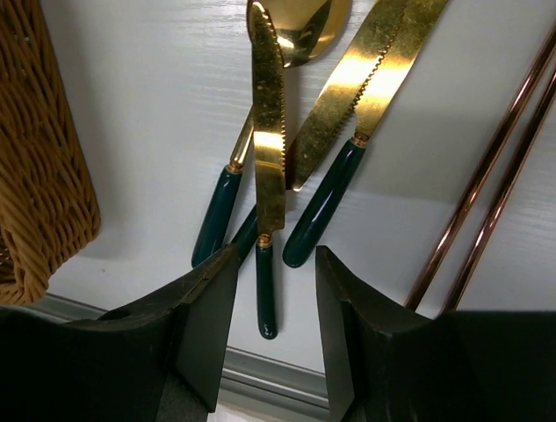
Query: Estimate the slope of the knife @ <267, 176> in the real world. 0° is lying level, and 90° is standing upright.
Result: 2°
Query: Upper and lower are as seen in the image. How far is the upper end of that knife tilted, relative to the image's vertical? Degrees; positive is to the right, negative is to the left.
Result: 1
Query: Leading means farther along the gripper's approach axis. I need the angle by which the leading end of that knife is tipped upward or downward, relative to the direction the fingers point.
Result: 71° upward
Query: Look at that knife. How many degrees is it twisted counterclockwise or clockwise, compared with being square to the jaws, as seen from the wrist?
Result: 3° clockwise
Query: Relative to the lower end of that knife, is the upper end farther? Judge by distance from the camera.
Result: No
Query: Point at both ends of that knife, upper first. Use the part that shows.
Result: <271, 1> and <264, 339>
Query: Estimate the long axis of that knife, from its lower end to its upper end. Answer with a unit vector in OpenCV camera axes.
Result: (0.03, -0.85, -0.52)
